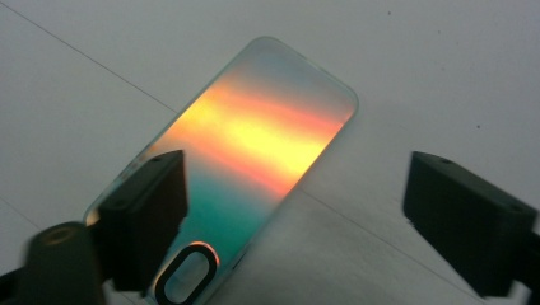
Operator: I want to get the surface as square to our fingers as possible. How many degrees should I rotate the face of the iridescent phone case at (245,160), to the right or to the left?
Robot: Turn it to the right by 2 degrees
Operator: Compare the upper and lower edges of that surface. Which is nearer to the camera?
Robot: The lower edge
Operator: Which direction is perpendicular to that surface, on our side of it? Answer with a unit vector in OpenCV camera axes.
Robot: (-0.02, -0.26, -0.97)
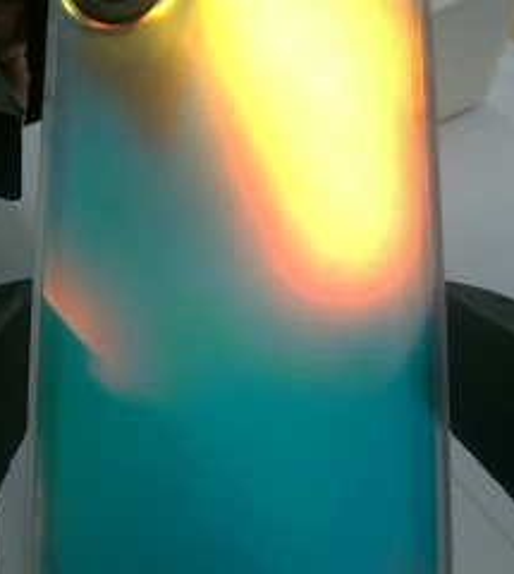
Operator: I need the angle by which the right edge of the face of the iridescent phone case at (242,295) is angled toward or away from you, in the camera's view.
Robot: Away from me by 5 degrees
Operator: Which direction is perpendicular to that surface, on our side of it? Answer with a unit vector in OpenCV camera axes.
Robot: (0.12, -0.14, -0.98)
